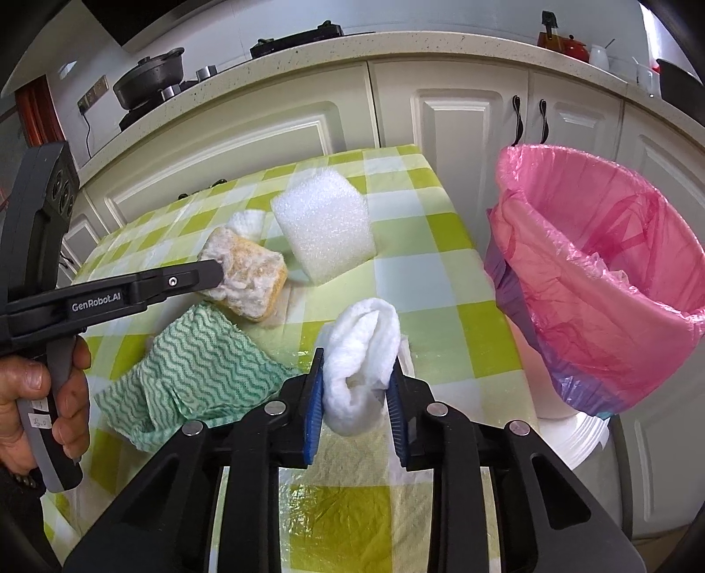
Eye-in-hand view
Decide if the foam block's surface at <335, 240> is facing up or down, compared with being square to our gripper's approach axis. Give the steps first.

Normal (right, down, forward): [0.47, 0.59, -0.66]
Fingers: [0.00, -0.24, 0.97]
Result: down

